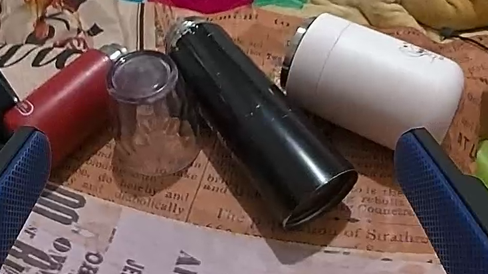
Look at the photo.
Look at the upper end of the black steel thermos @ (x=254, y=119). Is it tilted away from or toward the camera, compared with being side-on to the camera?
Away.
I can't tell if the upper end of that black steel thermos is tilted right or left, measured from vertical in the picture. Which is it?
Left.
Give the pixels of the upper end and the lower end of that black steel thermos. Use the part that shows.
(x=181, y=24) and (x=328, y=212)
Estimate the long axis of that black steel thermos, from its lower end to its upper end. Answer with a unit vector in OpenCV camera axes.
x=-0.50, y=-0.70, z=0.51
